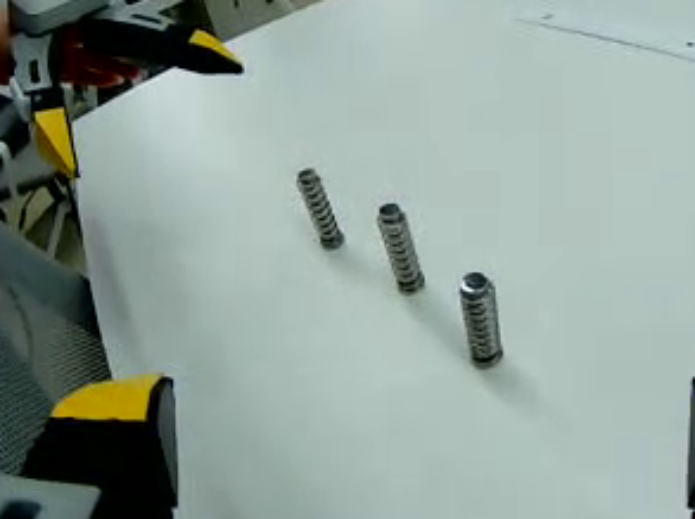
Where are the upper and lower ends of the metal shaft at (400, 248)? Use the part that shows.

(386, 204) and (414, 292)

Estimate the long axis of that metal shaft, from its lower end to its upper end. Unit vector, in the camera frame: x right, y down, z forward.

x=-0.29, y=-0.70, z=-0.65

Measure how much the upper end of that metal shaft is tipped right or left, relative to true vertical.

left by 1°

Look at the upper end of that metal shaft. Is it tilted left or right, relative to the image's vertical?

left

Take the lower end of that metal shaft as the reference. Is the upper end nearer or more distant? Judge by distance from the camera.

nearer

